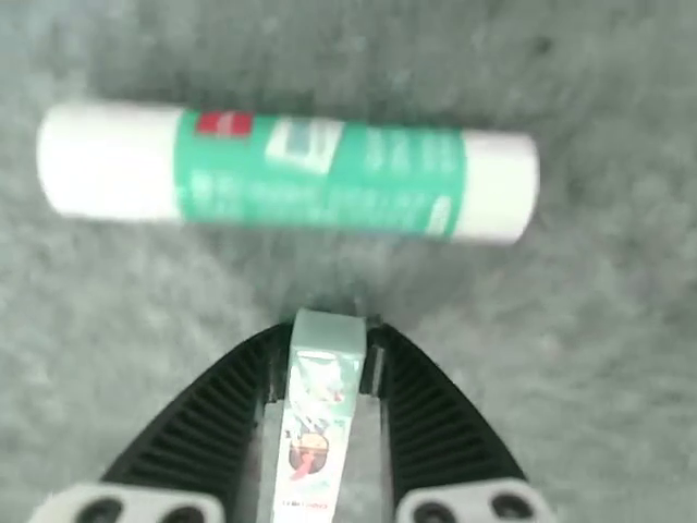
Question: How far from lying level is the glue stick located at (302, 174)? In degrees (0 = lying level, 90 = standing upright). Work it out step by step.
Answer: Ends: left (36, 157); right (538, 188)
Axis, right to left (right, down, forward): [-1.00, -0.05, -0.06]
Up: [0.01, 0.50, -0.86]
Result: 1°

